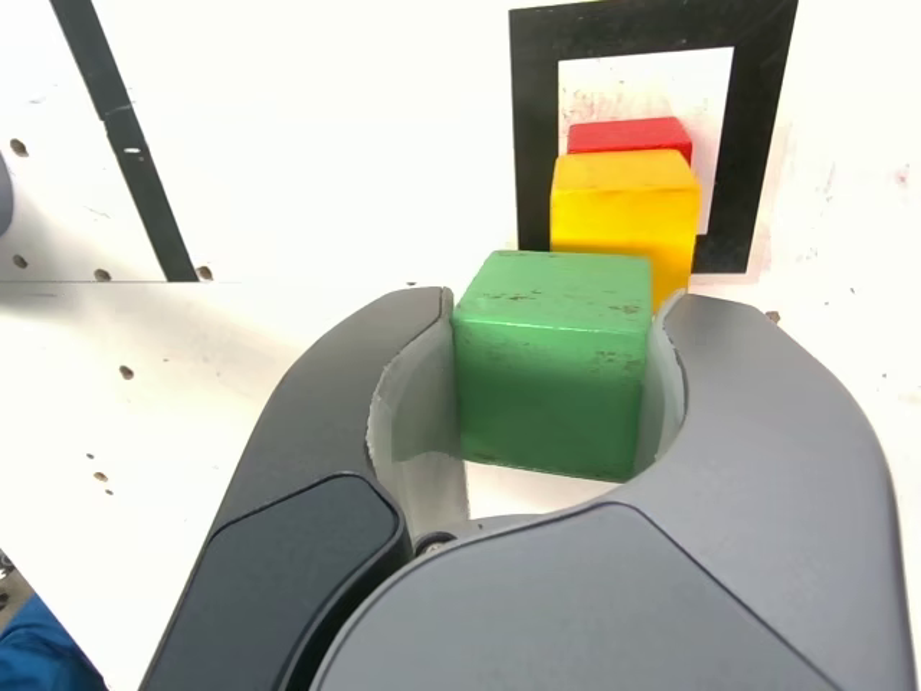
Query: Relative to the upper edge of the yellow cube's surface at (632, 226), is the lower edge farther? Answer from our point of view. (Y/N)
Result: Y
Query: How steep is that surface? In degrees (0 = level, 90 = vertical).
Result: 5°
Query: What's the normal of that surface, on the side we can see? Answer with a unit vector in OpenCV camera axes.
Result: x=-0.17, y=0.46, z=-0.87
